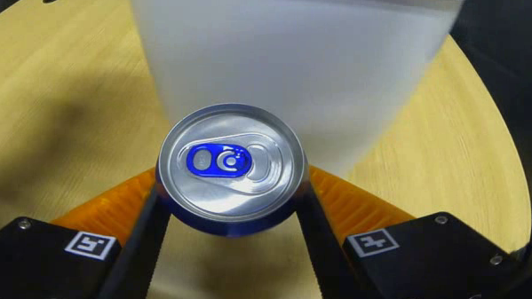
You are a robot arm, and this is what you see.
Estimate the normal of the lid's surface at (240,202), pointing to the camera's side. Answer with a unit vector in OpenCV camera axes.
(0.14, -0.25, -0.96)

